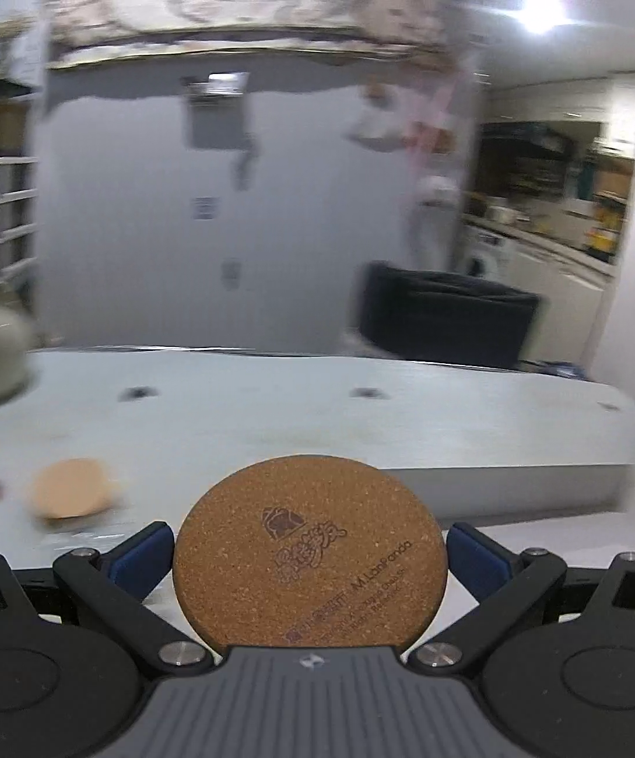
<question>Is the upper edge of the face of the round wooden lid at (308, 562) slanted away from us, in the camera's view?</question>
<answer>Yes.</answer>
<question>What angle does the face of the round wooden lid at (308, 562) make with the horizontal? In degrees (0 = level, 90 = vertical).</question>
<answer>17 deg.</answer>
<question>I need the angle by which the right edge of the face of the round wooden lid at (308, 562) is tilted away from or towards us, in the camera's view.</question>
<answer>Away by 1 deg.</answer>
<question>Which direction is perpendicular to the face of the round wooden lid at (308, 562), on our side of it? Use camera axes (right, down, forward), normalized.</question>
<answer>[0.03, -0.73, -0.68]</answer>
